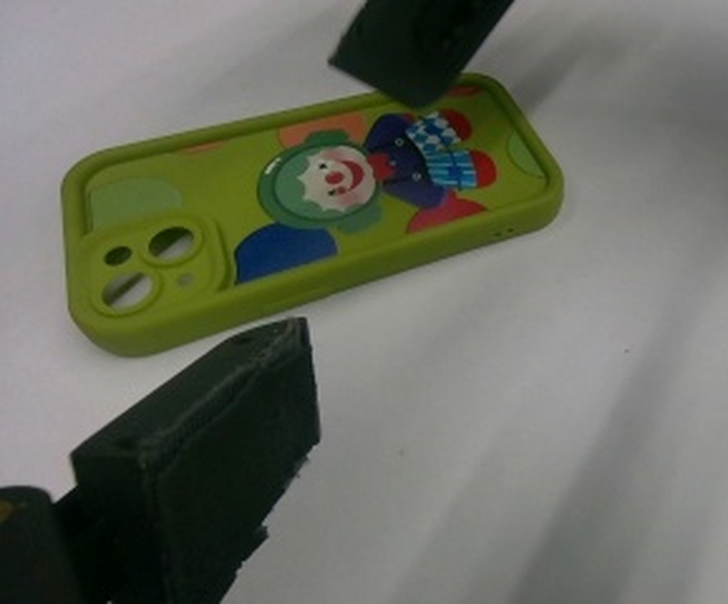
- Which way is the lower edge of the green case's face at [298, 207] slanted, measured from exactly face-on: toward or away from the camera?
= Toward.
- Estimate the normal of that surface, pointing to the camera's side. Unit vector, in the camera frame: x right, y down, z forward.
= (-0.16, -0.55, -0.82)
